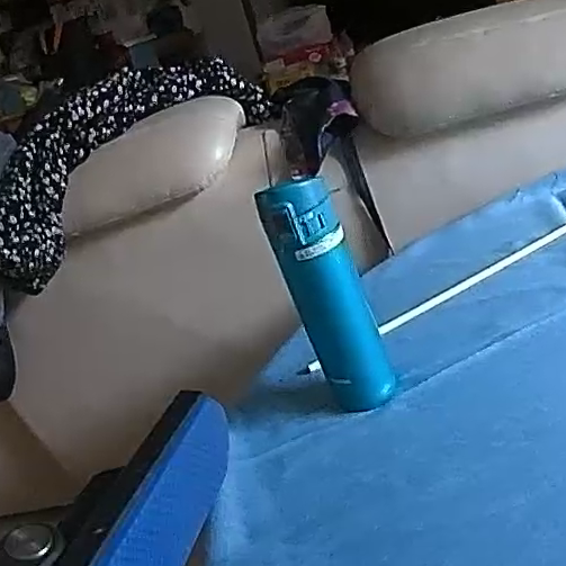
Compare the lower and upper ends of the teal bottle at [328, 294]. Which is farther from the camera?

The lower end.

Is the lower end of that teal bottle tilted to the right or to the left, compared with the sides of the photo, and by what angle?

To the right by 20°.

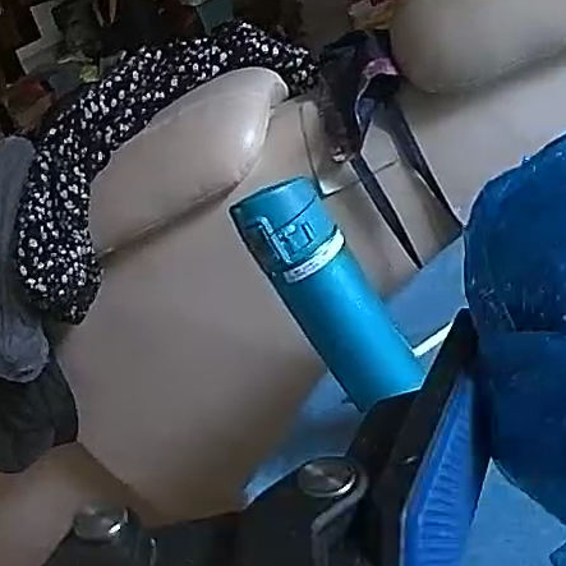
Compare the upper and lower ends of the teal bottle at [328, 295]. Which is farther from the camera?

The lower end.

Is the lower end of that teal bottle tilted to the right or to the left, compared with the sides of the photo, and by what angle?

To the right by 32°.

